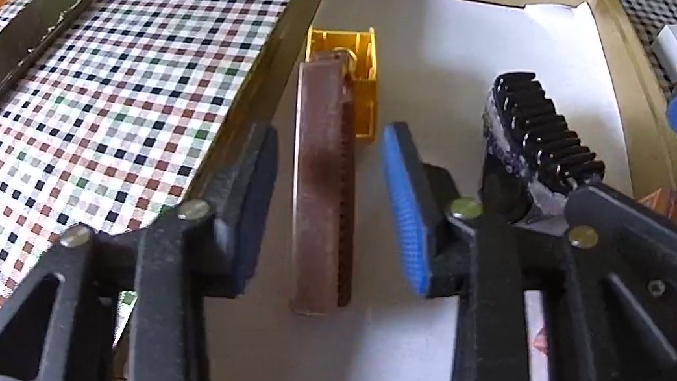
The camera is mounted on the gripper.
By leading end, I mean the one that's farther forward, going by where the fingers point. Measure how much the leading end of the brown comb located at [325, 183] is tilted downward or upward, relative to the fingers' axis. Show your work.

Ends: upper [328, 50]; lower [322, 315]
Axis, lower to upper (right, down, forward): x=0.02, y=-1.00, z=0.00
Fingers: x=-0.03, y=-0.62, z=0.79
Result: 52° up

